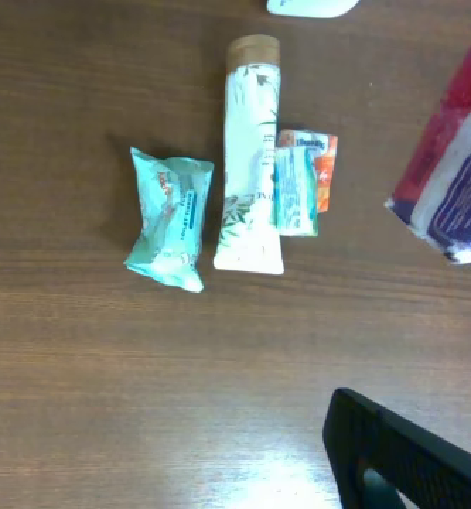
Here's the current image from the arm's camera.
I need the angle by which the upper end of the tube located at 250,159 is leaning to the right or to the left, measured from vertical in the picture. To the right by 3°.
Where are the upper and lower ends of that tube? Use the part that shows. 256,35 and 244,271
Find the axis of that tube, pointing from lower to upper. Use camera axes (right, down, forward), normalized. [0.05, -1.00, 0.06]
